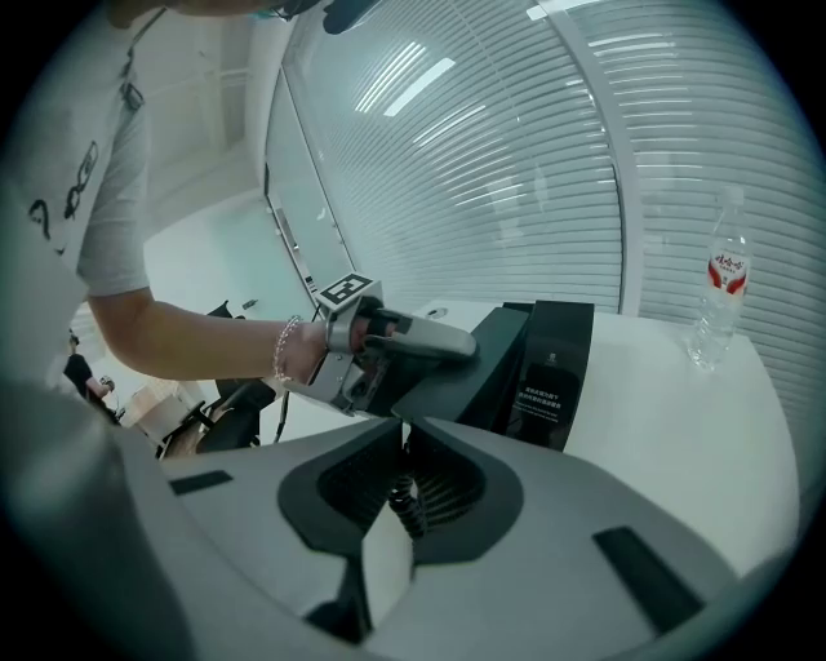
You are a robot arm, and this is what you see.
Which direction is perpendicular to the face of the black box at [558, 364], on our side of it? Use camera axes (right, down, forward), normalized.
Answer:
(-0.53, -0.55, -0.65)
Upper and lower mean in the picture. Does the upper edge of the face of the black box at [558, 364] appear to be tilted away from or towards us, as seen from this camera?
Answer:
away from us
